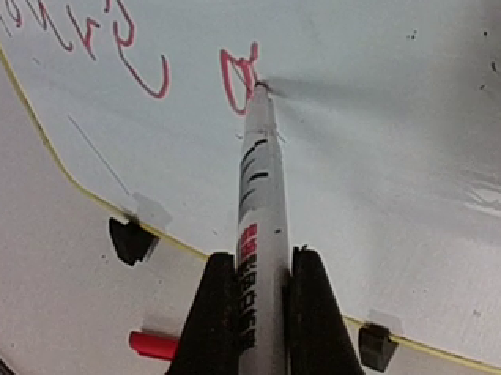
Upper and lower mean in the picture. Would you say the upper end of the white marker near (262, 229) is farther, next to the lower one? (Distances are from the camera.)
yep

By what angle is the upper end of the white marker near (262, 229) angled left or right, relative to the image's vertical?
0°

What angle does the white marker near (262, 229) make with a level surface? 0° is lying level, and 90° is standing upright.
36°

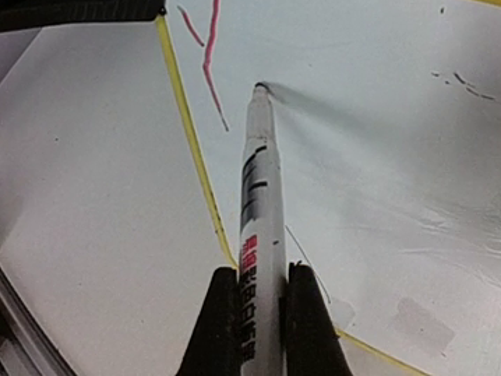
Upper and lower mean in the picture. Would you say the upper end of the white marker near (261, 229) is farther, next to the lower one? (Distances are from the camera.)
yep

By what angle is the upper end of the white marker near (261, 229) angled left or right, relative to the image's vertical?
0°

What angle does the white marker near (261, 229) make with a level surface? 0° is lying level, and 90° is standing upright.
25°

